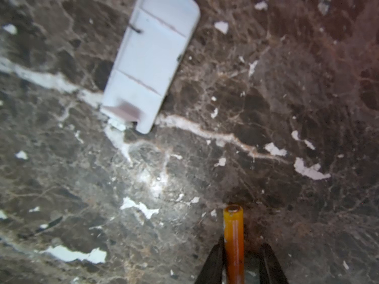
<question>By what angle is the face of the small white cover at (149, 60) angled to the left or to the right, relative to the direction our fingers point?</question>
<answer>2° right</answer>
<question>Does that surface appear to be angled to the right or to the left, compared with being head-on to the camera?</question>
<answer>left</answer>
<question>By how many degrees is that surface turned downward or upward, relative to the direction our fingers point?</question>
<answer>19° up</answer>
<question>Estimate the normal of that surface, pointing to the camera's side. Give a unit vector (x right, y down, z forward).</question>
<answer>(-0.24, 0.05, -0.97)</answer>
